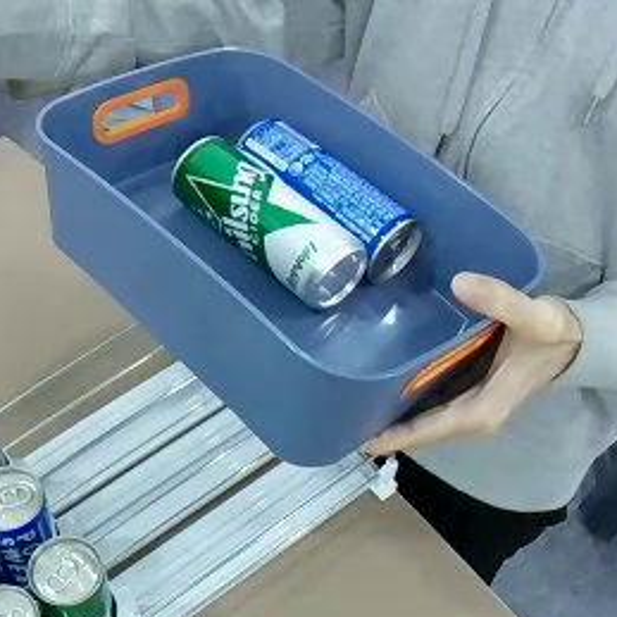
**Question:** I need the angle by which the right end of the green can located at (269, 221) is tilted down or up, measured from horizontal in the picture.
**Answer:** down by 38 degrees

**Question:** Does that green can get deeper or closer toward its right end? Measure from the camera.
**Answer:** closer

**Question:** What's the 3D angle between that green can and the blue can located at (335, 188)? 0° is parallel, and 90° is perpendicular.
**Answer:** 3 degrees

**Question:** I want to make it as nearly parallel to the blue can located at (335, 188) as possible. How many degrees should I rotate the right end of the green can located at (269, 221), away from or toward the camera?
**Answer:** turn it away from the camera by 2 degrees

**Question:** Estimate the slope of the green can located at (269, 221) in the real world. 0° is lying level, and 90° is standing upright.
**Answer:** 1 degree

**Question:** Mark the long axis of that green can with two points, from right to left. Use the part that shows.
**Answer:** (353, 289) and (182, 155)

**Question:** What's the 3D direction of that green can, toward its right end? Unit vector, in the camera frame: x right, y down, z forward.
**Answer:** [0.69, 0.60, -0.41]

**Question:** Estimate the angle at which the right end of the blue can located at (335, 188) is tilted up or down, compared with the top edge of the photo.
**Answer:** down by 39 degrees

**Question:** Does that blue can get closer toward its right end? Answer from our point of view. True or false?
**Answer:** true

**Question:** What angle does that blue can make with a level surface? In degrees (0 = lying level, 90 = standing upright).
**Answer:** 4 degrees

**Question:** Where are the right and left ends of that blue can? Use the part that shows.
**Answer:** (415, 255) and (253, 123)

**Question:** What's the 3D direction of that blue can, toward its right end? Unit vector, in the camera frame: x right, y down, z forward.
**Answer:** [0.67, 0.64, -0.37]

